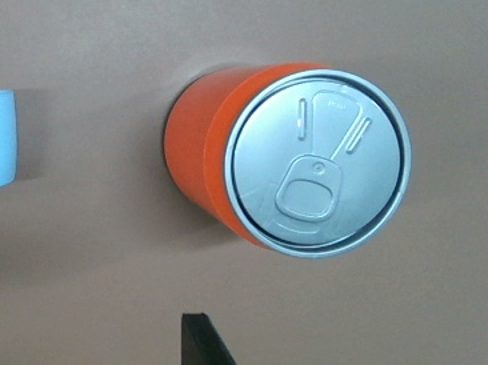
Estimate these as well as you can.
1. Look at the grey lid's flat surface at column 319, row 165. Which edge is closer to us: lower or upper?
upper
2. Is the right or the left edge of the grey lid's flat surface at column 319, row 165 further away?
right
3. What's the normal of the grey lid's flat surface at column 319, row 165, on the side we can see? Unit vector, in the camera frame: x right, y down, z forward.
(0.31, 0.20, -0.93)
